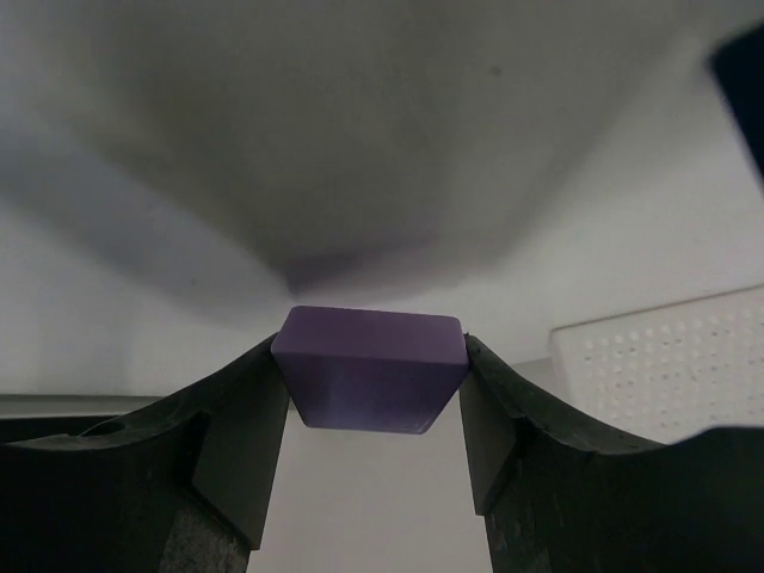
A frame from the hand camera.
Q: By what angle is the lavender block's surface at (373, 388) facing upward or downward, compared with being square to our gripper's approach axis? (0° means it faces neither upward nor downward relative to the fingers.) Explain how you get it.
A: Normal (right, down, forward): [-0.04, 0.84, -0.55]
Fingers: [0.02, -0.77, 0.64]
Result: 7 degrees down.
